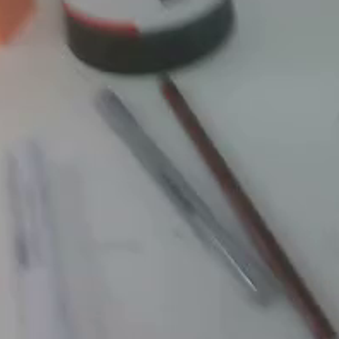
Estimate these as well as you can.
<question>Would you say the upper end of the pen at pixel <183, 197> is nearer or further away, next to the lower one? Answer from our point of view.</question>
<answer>Further away.</answer>
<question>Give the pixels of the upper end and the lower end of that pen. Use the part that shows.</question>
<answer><96, 93> and <270, 300></answer>
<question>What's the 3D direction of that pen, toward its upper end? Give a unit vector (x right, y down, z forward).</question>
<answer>[-0.47, -0.56, 0.68]</answer>
